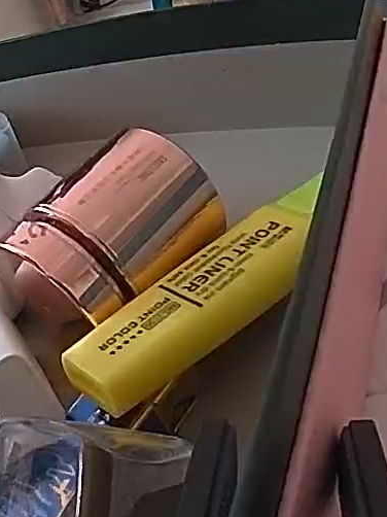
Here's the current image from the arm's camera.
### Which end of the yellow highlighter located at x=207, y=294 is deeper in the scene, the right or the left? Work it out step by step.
Ends: right x=332, y=192; left x=84, y=398
Axis, left to right (right, down, forward): [0.68, -0.53, 0.50]
Result: Right.

